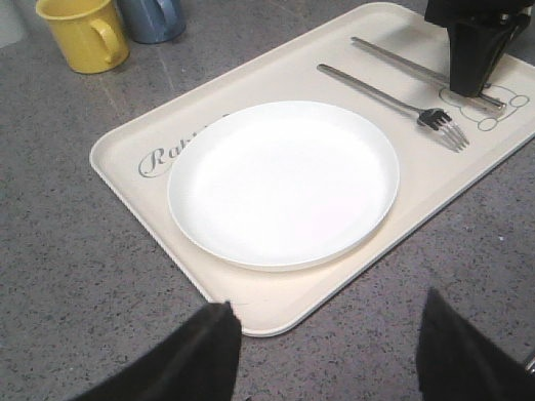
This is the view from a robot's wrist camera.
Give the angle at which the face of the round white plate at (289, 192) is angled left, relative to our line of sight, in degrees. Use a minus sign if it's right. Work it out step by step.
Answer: Normal (right, down, forward): [-0.16, -0.66, -0.73]
Result: 10
